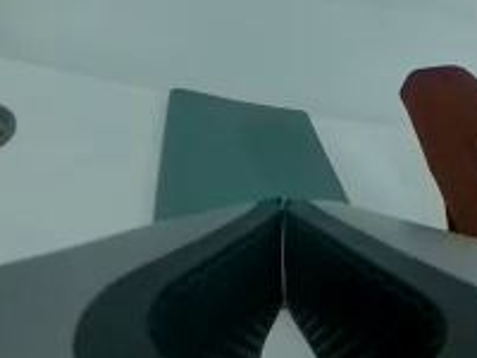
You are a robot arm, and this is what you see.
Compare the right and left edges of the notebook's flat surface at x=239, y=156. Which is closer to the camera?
left
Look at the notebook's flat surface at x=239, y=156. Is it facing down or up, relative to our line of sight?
up
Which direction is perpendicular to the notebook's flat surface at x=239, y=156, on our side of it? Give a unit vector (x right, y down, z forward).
x=0.25, y=-0.71, z=-0.66
